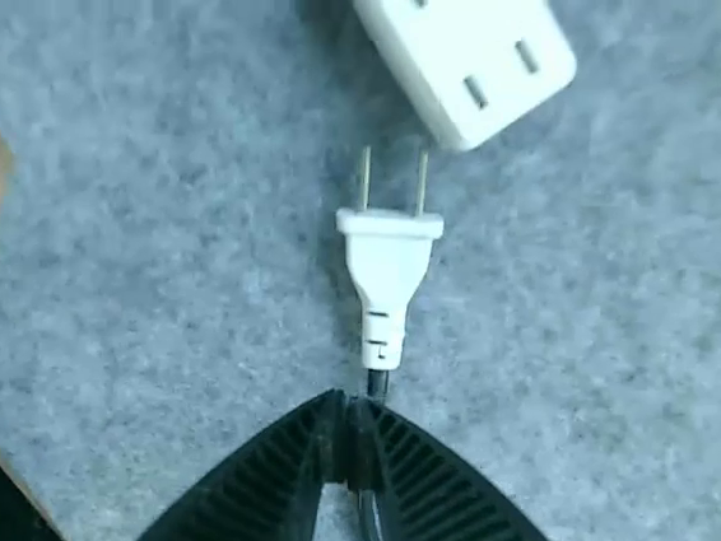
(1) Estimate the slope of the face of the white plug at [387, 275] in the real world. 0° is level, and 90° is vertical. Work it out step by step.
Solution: Normal (right, down, forward): (-0.06, 0.25, -0.97)
Up: (-0.03, 0.20, -0.98)
Result: 4°.
